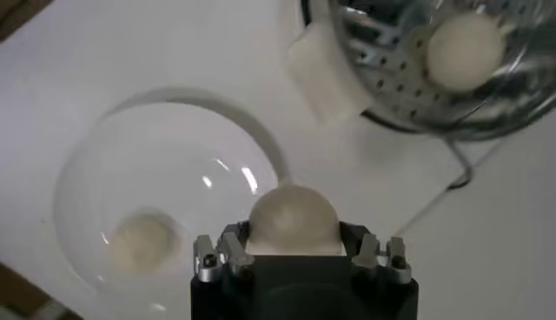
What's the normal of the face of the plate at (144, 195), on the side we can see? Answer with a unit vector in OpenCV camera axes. (0.23, 0.21, -0.95)
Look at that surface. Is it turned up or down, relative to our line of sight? down
